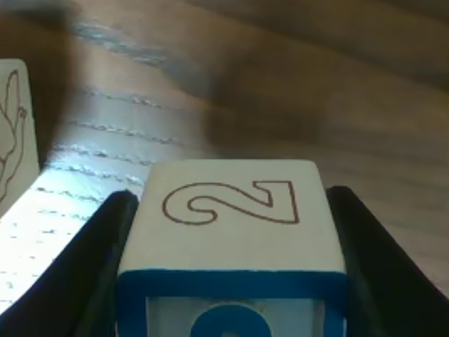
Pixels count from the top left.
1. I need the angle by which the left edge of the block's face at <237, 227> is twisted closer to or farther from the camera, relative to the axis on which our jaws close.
1° farther
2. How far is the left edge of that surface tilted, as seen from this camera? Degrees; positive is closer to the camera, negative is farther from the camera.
0
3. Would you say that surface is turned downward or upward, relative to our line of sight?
Up
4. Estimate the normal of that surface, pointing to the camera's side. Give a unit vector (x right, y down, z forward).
[-0.01, -0.88, -0.48]
